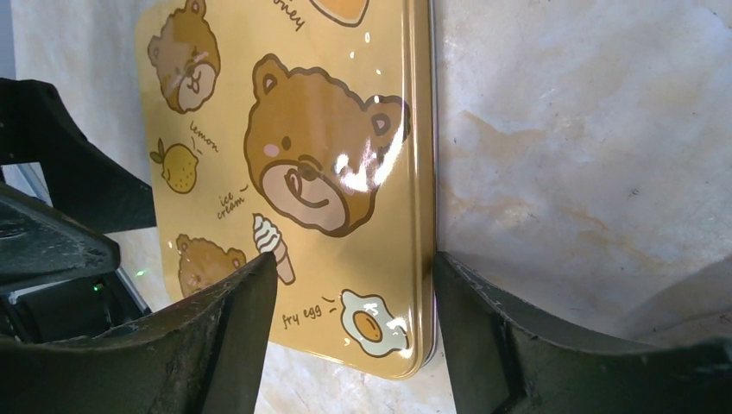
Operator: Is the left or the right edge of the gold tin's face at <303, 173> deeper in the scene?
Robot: the left edge
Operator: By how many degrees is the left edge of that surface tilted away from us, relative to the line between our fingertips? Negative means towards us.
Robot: 33
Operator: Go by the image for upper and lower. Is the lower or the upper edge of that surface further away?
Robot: the lower edge
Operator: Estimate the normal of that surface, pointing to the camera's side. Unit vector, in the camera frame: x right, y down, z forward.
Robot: [-0.53, 0.19, -0.82]
